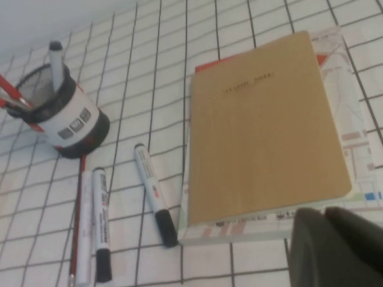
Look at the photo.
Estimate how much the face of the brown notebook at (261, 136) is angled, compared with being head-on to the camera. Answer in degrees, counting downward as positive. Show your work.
Normal (right, down, forward): (-0.43, -0.56, -0.71)
Result: -37
